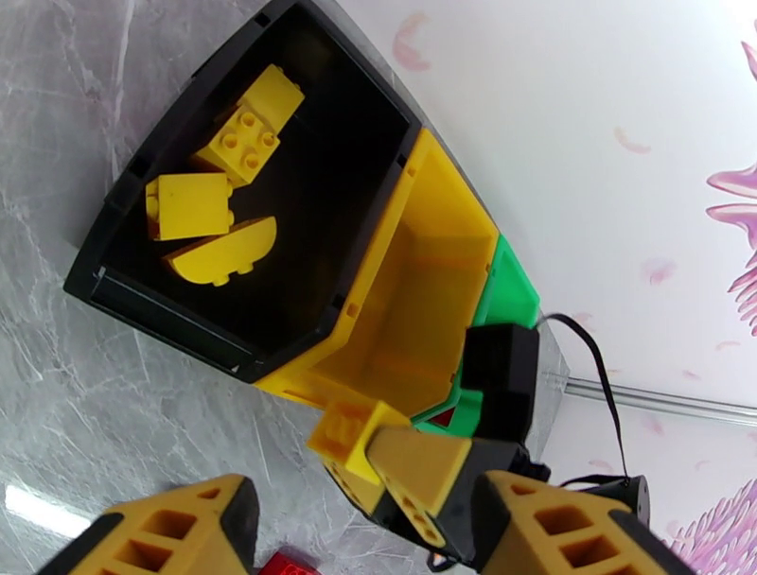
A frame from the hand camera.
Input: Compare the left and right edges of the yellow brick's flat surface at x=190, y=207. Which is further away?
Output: Right.
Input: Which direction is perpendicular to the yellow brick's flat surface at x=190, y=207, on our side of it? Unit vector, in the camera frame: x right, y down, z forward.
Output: [0.71, 0.09, -0.70]
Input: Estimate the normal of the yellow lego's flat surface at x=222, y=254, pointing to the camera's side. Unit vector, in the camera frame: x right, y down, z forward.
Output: [0.71, 0.09, -0.70]
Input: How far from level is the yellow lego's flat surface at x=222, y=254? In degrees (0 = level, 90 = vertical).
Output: 1 deg.
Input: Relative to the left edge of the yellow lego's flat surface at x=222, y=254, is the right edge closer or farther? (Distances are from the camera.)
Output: Farther.
